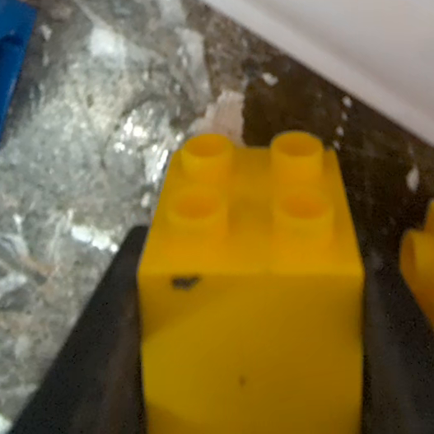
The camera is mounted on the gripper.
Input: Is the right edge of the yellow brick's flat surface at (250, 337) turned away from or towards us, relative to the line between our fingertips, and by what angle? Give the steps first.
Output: Normal (right, down, forward): [-0.05, 0.51, -0.86]
Line between the fingertips: [1.00, 0.00, -0.04]
Result: 1 degree towards us
